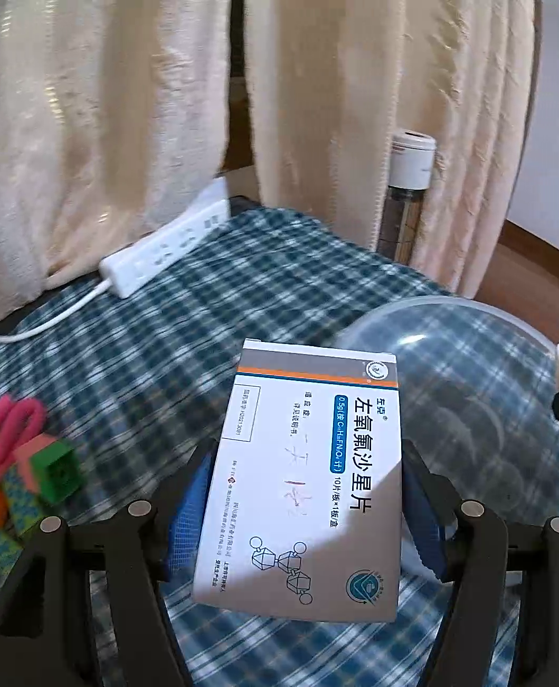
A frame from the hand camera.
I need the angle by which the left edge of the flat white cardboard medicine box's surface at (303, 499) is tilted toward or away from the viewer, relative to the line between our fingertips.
1° toward

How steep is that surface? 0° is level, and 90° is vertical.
7°

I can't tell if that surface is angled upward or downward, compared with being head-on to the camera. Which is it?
up

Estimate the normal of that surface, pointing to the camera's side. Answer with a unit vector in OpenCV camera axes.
x=-0.04, y=-0.60, z=-0.80

